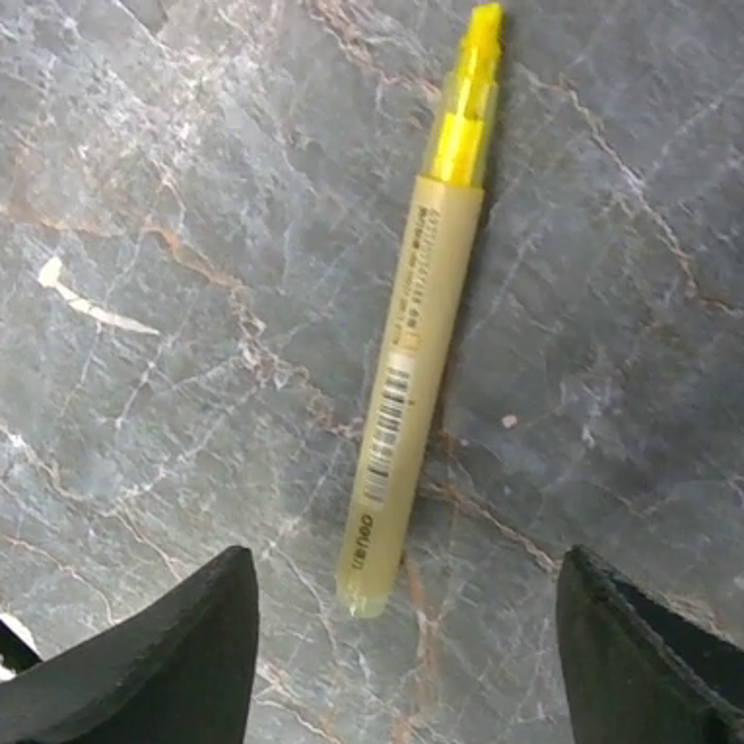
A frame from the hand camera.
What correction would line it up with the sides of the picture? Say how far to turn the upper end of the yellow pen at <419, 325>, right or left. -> Turn it 12 degrees left
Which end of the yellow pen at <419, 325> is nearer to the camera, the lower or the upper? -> The upper end
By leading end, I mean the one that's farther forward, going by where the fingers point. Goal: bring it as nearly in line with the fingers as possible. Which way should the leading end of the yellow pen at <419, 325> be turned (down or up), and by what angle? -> Turn it 61 degrees down
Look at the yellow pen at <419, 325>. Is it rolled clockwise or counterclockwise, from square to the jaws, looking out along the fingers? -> Clockwise
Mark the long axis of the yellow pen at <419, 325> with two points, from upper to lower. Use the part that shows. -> <490, 1> and <355, 615>
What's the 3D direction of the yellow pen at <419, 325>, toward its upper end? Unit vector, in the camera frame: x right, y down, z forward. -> (0.19, -0.94, -0.27)
